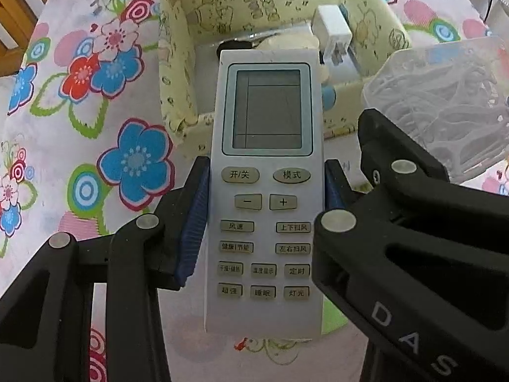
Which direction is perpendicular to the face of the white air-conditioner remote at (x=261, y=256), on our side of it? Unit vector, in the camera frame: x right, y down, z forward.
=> [-0.09, 0.07, -0.99]
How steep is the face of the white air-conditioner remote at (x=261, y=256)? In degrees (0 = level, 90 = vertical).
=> 17 degrees
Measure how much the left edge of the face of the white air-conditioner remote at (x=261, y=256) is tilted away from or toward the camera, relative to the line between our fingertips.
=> away from the camera by 4 degrees
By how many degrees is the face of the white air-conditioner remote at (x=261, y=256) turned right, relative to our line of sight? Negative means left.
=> -4
